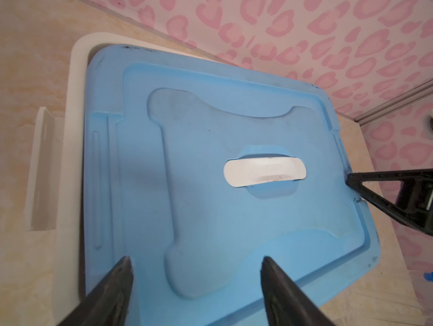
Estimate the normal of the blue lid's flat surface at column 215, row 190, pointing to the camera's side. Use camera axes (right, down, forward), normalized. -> x=0.50, y=-0.32, z=-0.80
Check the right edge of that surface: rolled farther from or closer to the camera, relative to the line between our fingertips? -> farther
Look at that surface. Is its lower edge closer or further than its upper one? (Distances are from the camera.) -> closer
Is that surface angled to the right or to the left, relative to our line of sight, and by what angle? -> 30° right
